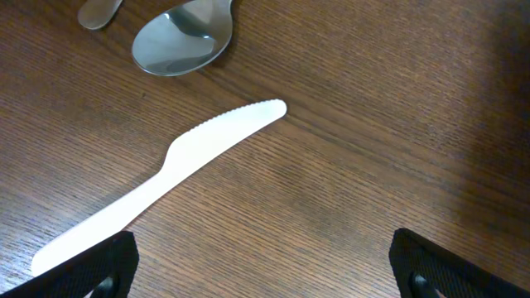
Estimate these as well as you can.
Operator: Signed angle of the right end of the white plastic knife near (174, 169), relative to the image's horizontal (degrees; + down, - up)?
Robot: -37
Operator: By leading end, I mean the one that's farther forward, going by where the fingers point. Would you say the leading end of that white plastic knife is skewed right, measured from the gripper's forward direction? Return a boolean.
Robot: True
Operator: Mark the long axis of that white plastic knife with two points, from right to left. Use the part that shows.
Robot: (277, 92) and (33, 275)
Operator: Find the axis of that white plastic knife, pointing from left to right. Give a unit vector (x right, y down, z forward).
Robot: x=0.80, y=-0.60, z=0.02
